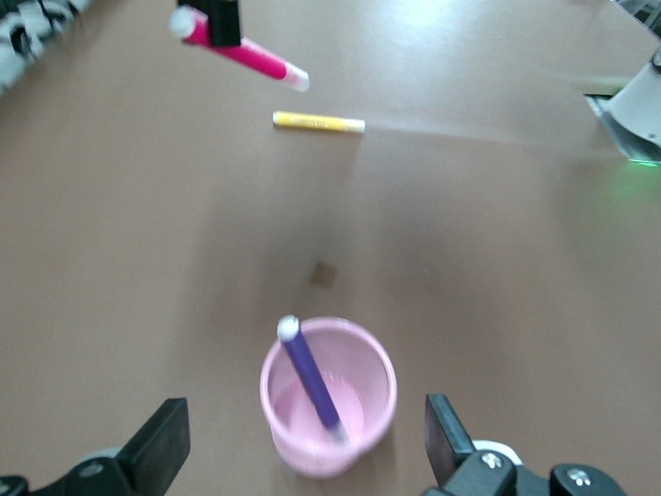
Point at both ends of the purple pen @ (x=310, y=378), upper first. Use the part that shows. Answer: (x=282, y=317) and (x=341, y=443)
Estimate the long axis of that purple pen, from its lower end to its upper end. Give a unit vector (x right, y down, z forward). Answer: (-0.30, -0.85, -0.44)
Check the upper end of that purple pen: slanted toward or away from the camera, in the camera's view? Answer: Toward.
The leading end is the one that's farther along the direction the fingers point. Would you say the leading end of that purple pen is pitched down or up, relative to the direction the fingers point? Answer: Down.
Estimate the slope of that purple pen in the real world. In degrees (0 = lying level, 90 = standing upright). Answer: 56°.
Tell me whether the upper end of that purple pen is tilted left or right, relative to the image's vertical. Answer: Left.
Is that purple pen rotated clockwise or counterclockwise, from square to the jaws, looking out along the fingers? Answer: Counterclockwise.
